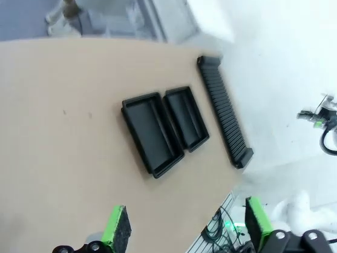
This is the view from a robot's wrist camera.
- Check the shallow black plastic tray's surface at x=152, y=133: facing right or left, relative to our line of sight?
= Right.
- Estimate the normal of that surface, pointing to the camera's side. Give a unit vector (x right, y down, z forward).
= [0.73, -0.27, -0.63]
